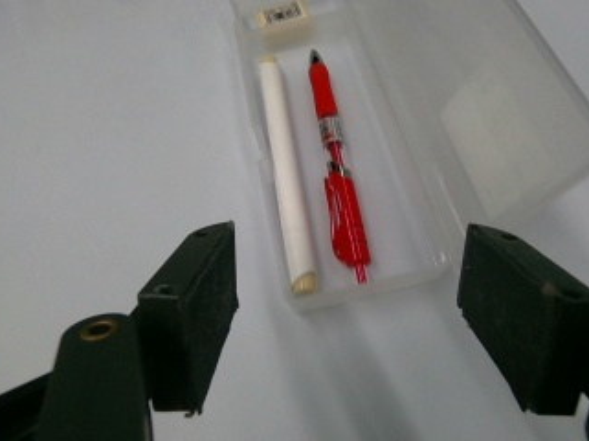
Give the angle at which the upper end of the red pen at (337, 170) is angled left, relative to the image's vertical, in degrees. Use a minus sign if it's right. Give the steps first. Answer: Ends: upper (316, 49); lower (356, 283)
Result: 10
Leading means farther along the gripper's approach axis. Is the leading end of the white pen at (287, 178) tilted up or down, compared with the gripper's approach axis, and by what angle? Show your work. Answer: Ends: upper (267, 55); lower (306, 293)
Axis, lower to upper (right, down, forward): (-0.15, -0.89, 0.43)
Fingers: (0.03, -0.31, 0.95)
Result: up by 46 deg
